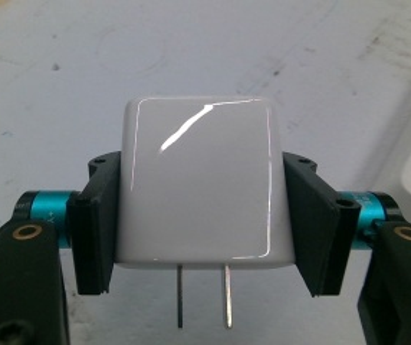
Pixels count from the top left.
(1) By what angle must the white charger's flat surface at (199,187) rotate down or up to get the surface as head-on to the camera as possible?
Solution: Turn it down by 14 degrees.
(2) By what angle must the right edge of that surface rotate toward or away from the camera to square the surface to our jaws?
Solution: Turn it away from the camera by 2 degrees.
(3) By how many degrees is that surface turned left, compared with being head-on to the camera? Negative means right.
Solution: -3
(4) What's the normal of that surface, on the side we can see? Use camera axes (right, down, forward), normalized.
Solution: [0.07, -0.28, -0.96]
